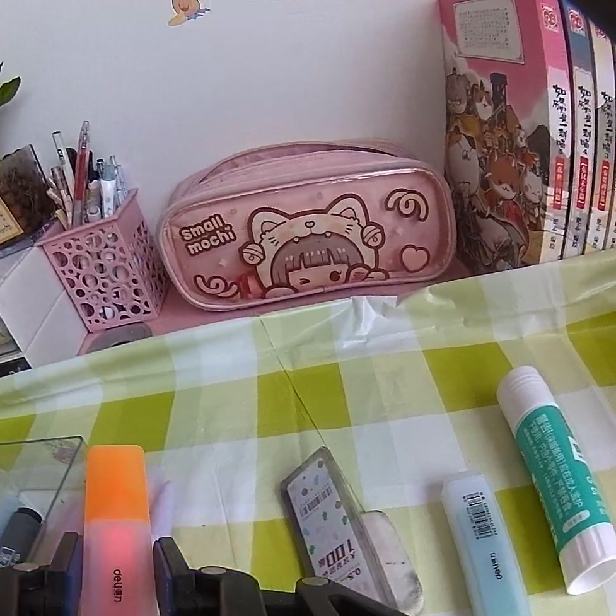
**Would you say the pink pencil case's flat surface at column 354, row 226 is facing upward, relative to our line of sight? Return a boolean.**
False

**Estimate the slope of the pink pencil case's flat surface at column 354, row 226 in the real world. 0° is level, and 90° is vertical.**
87 degrees

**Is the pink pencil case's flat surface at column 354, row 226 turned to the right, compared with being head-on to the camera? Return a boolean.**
True

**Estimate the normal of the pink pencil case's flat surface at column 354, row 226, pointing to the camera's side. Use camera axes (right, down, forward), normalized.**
x=0.16, y=0.44, z=-0.88

